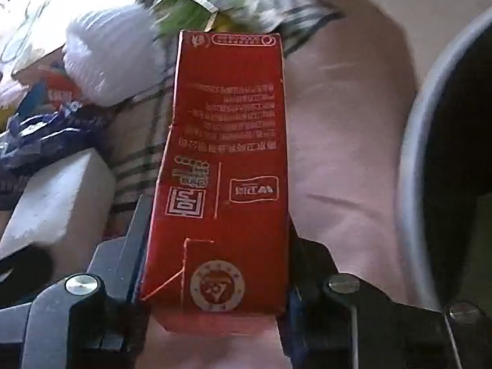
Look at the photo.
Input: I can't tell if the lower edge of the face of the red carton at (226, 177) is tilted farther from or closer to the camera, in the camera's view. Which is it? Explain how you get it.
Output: Normal (right, down, forward): x=0.13, y=-0.46, z=-0.88
Result: Closer to the camera.
